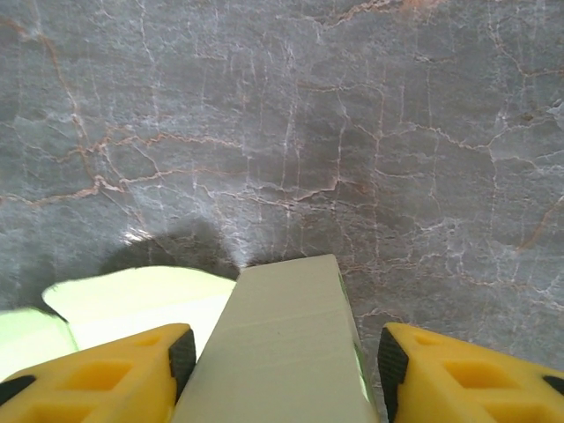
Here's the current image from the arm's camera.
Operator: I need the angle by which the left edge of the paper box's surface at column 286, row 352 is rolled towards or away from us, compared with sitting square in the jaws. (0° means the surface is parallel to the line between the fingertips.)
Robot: 11° away
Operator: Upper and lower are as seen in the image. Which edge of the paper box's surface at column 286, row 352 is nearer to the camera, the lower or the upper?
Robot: lower
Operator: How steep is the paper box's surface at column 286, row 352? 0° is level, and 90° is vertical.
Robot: 88°
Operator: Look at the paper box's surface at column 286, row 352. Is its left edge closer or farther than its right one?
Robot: farther
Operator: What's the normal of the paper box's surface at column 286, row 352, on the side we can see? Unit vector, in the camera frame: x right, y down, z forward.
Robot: (-0.19, -0.97, -0.17)
